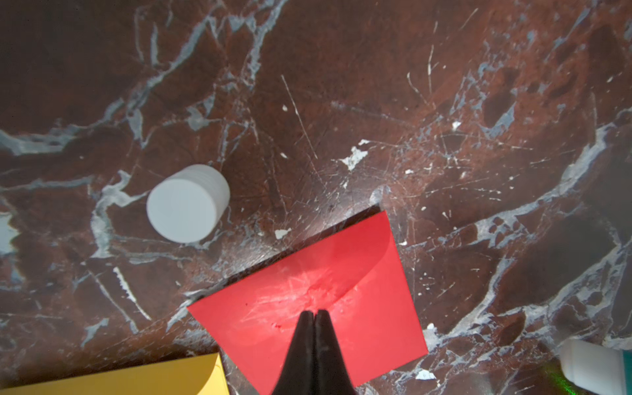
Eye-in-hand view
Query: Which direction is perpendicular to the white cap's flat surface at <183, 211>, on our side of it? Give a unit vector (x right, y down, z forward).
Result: (0.14, 0.33, -0.93)
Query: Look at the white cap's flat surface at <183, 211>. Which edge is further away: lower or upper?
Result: Lower
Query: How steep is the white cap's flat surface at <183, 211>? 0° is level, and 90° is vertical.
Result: 1°
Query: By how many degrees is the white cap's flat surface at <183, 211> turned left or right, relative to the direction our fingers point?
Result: 8° right
